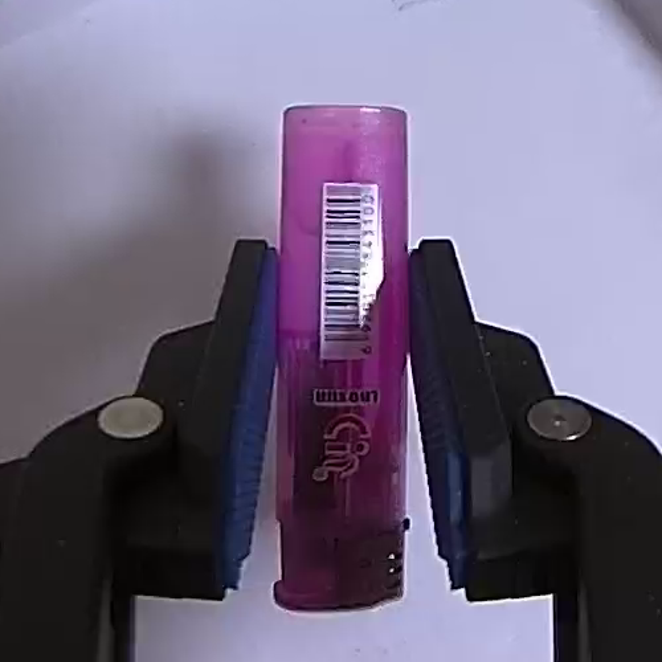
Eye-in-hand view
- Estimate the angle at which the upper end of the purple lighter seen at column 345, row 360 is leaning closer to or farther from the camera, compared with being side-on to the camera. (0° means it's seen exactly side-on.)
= 0 degrees
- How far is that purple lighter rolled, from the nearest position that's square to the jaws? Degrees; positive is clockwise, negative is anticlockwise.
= 0
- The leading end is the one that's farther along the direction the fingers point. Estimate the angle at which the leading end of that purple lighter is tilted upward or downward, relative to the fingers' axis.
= 53 degrees up
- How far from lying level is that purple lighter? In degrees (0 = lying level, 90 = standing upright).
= 11 degrees
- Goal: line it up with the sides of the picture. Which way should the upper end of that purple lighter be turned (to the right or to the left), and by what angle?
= 0 degrees
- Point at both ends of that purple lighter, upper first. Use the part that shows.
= column 346, row 106 and column 343, row 610
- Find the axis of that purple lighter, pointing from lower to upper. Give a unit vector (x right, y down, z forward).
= x=0.01, y=-1.00, z=0.04
